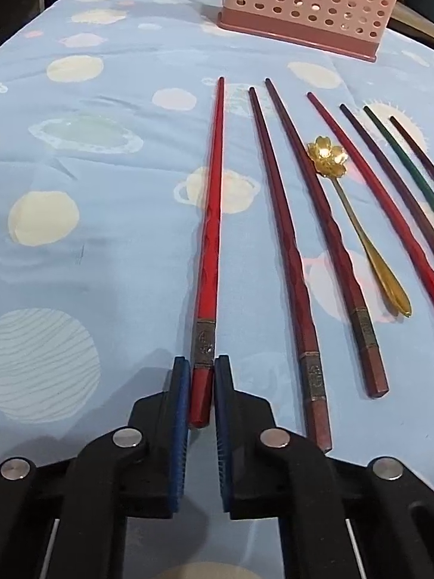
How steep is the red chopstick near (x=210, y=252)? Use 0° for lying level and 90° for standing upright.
1°.

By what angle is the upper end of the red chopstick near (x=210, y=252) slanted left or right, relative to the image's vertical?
4° right.

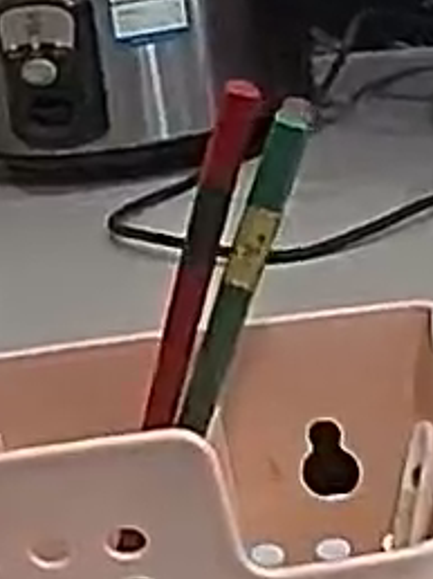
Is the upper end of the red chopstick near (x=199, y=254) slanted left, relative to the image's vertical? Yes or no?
No.

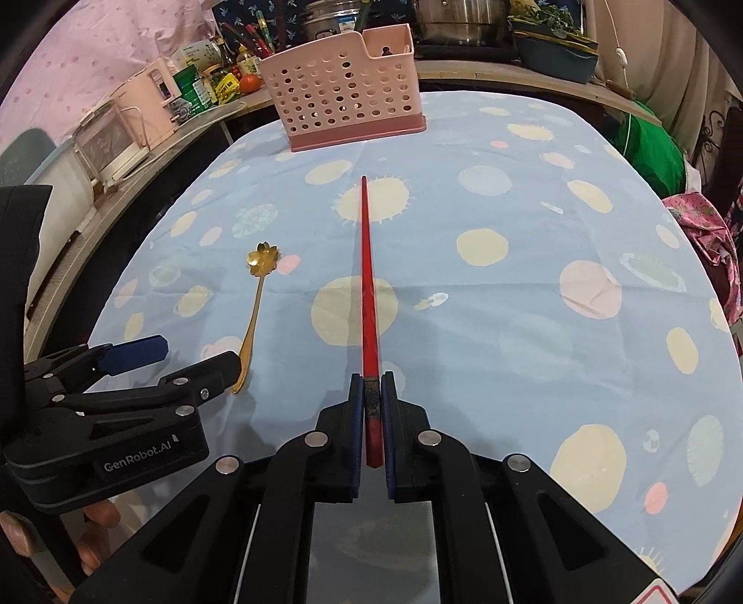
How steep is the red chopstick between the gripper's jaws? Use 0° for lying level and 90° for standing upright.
7°.

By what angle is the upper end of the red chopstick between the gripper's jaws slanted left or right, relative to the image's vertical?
2° left.

